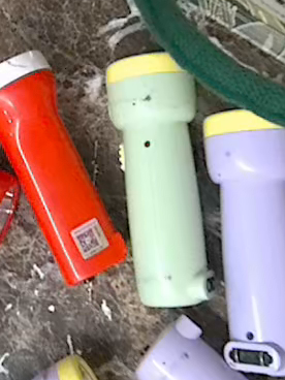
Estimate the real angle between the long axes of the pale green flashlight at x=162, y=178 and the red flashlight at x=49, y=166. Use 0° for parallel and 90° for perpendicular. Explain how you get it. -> Ends: upper x=146, y=54; lower x=178, y=307
Axis, lower to upper (right, down, forward): (-0.11, -0.99, 0.00)
Other ends: upper x=0, y=63; lower x=99, y=273
Other axis, lower to upper: (-0.45, -0.89, -0.06)
Result: 20°.
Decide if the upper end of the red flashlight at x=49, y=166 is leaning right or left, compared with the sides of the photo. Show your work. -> Ends: upper x=0, y=63; lower x=99, y=273
Result: Left.
